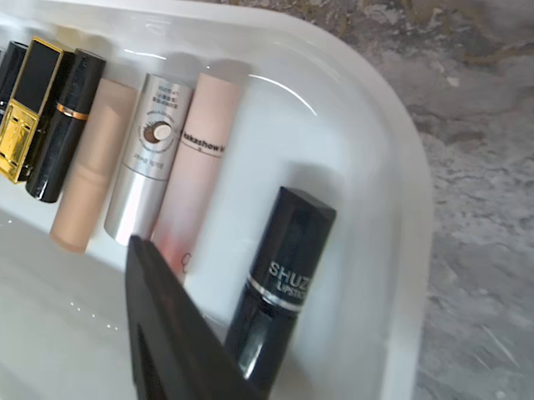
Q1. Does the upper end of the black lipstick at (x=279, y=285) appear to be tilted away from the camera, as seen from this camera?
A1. No.

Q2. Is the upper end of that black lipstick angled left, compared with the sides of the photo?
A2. No.

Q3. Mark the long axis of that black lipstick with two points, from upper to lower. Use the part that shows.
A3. (x=312, y=196) and (x=242, y=382)

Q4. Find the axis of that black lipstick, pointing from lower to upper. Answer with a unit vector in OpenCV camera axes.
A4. x=0.39, y=-0.89, z=-0.22

